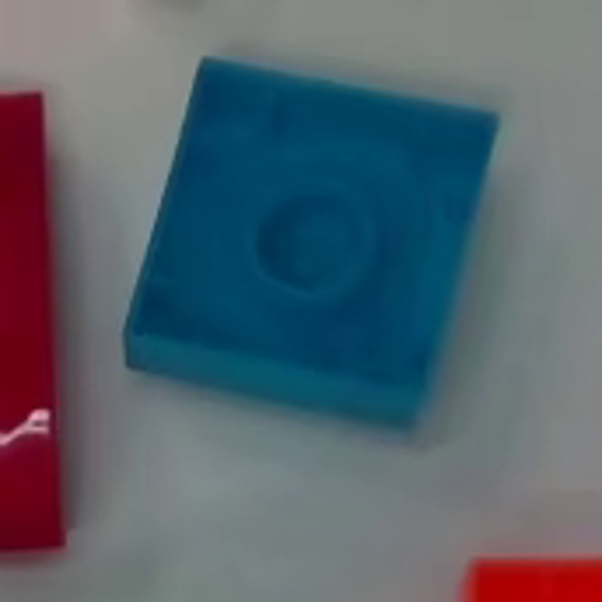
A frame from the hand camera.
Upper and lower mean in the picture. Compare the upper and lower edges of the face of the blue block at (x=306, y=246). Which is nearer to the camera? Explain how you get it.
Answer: Normal (right, down, forward): x=0.04, y=-0.39, z=-0.92
Result: lower
